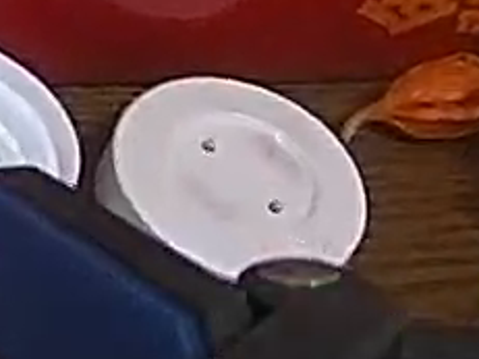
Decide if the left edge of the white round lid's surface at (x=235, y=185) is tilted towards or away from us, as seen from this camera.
towards
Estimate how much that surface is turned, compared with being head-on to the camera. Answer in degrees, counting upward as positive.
44
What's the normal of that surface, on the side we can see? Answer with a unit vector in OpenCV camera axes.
[0.37, -0.64, -0.67]
